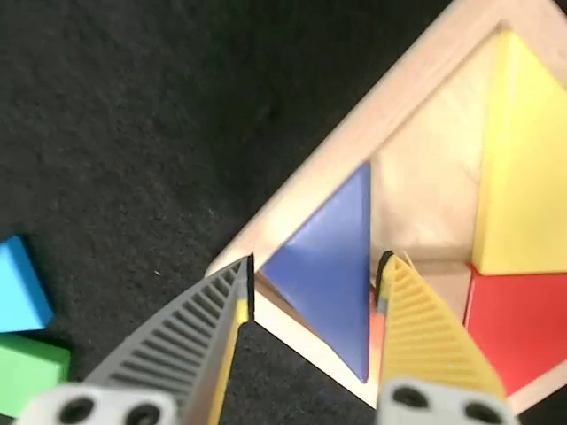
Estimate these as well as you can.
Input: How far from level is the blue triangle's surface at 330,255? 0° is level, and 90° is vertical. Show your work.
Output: Normal (right, down, forward): [-0.23, 0.25, -0.94]
Up: [-0.05, 0.41, -0.91]
Result: 14°.
